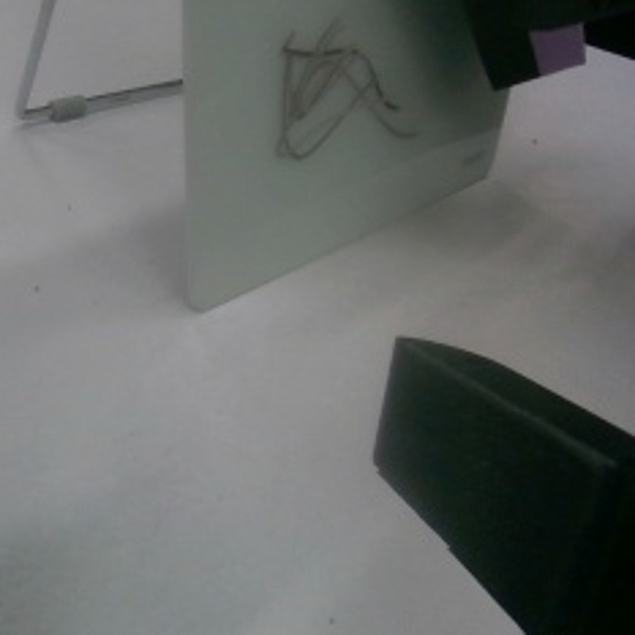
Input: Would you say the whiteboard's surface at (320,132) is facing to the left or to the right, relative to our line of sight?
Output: To the right.
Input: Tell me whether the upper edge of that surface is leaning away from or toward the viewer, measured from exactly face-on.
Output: Toward the viewer.
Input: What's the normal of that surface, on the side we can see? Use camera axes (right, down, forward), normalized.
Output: [0.81, 0.33, -0.48]
